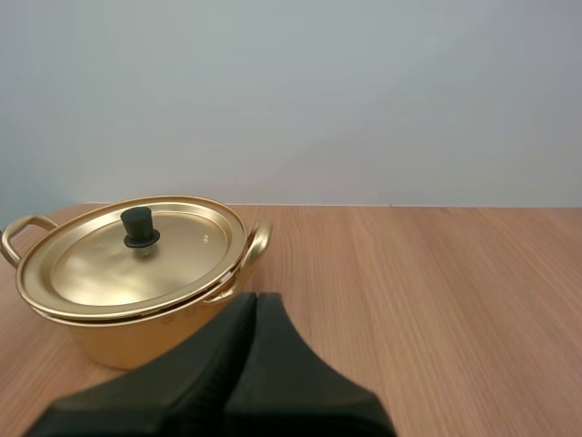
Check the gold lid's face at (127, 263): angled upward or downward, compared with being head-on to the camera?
upward
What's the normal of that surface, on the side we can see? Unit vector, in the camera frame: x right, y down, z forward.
(-0.02, -0.87, -0.49)
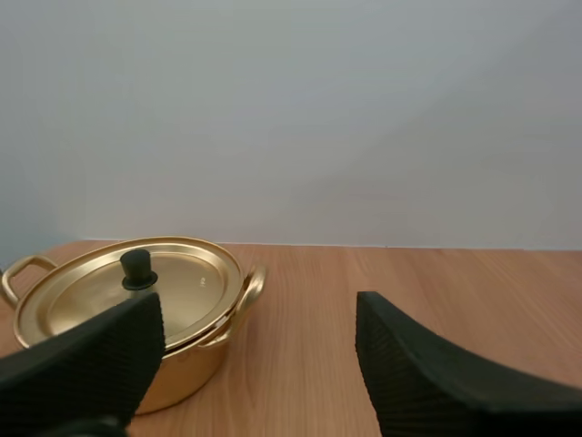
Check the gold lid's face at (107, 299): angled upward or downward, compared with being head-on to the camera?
upward
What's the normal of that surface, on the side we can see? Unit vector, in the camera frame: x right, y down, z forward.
(-0.01, -0.92, -0.39)
